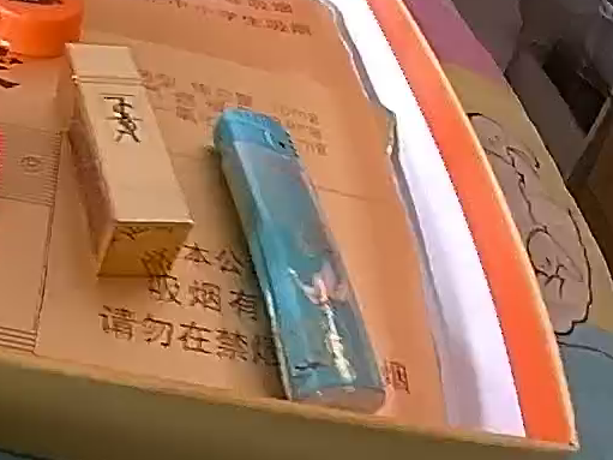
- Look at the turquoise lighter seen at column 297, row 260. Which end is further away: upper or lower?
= the upper end
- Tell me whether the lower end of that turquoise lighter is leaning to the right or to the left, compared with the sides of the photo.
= to the right
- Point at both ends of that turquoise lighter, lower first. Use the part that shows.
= column 340, row 422 and column 238, row 102
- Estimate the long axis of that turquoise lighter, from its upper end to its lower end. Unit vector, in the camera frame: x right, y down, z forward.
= [0.29, 0.76, -0.58]
